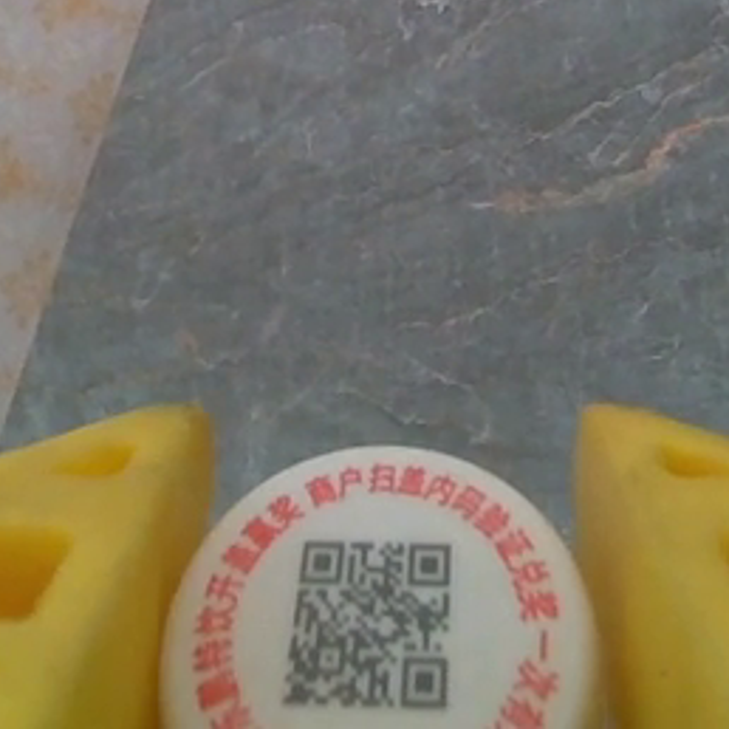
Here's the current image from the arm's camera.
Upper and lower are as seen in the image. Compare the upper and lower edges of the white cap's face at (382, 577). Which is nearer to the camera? The lower edge
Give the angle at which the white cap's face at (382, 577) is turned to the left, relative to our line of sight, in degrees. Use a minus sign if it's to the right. 2
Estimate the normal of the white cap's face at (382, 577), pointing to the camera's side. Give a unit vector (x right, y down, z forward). x=-0.04, y=-0.58, z=-0.81
